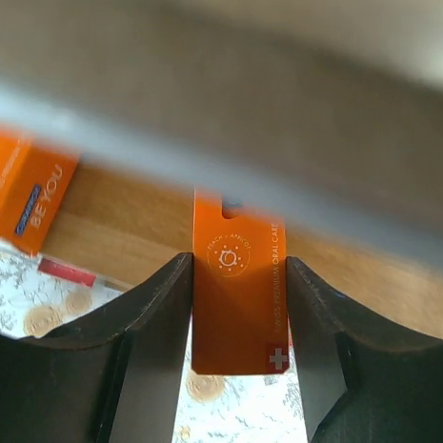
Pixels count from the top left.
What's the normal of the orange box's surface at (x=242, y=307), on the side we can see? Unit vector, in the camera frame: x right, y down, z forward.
[-0.09, -0.27, -0.96]
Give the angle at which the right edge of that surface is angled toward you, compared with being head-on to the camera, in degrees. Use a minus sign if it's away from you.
2
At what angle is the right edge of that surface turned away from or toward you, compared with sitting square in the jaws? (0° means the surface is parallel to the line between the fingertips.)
Toward by 2°.
